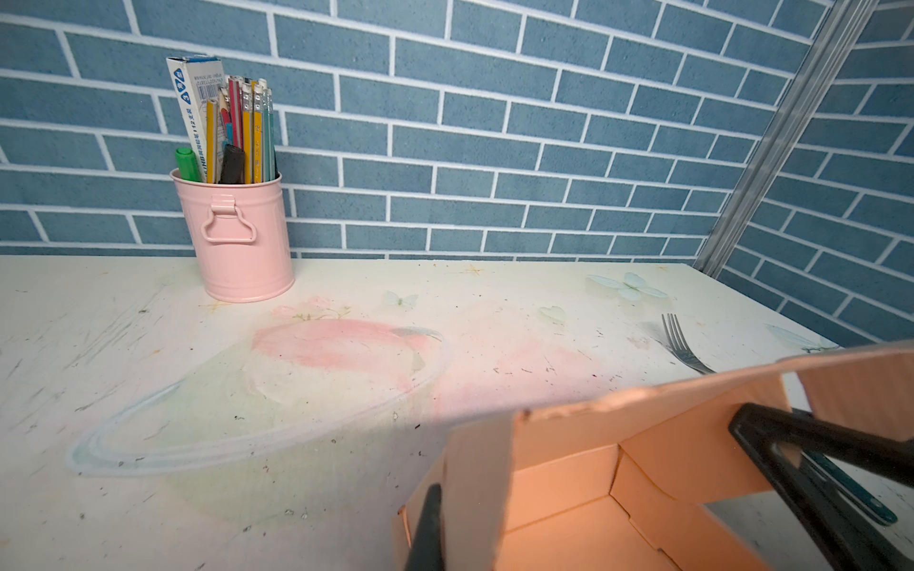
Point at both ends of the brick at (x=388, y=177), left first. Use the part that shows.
(x=343, y=172) and (x=431, y=181)
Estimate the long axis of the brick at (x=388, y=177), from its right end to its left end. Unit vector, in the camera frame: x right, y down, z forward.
(-0.95, -0.02, -0.30)
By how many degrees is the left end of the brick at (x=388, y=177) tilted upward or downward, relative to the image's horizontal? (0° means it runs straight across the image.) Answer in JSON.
{"direction": "up", "degrees": 6}
